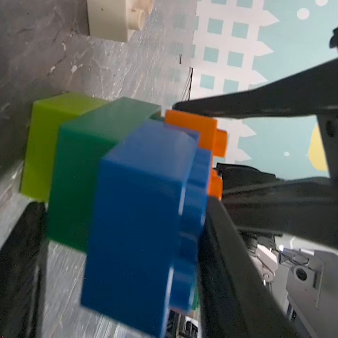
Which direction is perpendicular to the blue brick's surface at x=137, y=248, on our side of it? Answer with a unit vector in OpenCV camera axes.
x=-0.13, y=0.30, z=-0.94

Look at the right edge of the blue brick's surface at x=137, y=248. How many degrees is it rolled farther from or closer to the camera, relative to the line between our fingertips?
Closer by 16 degrees.

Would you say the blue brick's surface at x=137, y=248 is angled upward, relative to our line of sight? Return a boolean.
False

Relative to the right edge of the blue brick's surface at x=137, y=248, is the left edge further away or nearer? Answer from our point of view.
Further away.

